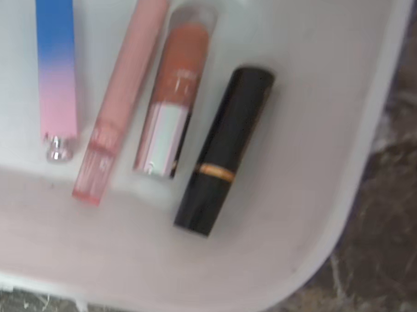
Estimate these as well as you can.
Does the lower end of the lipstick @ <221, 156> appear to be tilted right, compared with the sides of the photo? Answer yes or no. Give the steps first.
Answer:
Ends: lower <190, 231>; upper <257, 67>
Result: no
